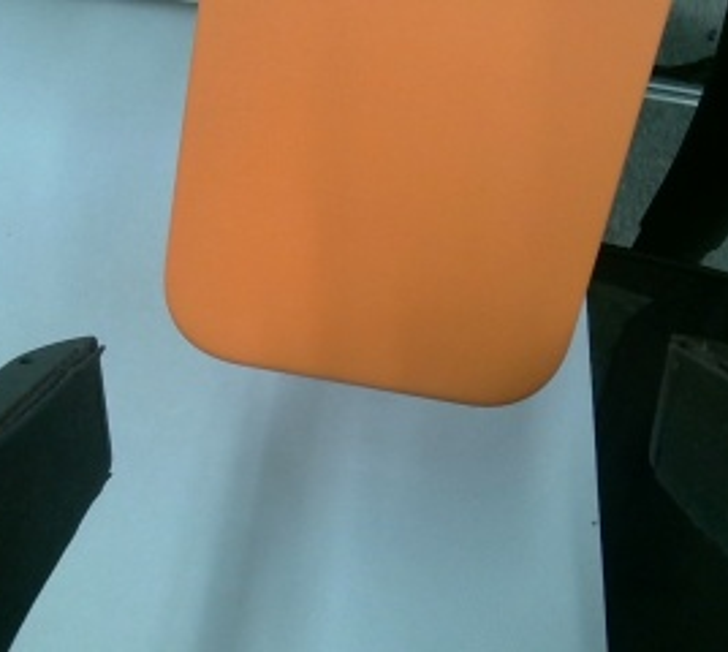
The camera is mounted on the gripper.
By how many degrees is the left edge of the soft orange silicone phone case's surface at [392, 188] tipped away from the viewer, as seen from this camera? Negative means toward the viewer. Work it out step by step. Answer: Normal (right, down, forward): (0.07, 0.24, -0.97)
Result: -7
